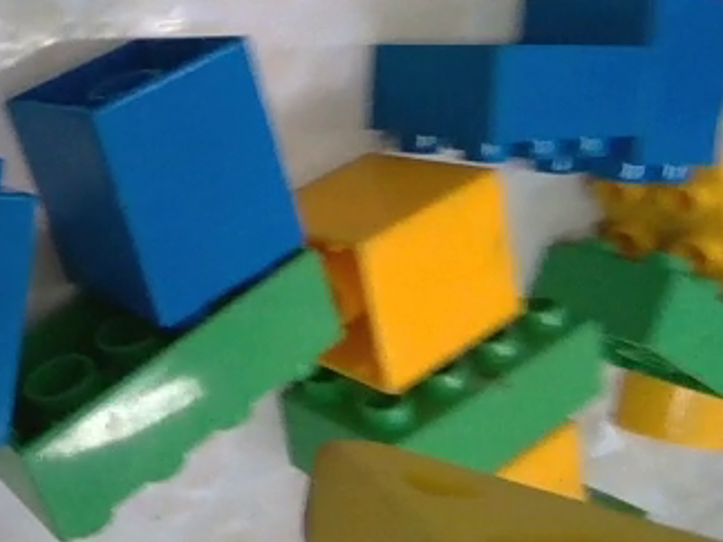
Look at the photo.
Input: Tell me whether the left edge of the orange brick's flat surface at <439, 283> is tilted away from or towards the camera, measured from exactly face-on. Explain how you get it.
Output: Normal (right, down, forward): x=0.72, y=0.19, z=-0.67
Result: Towards
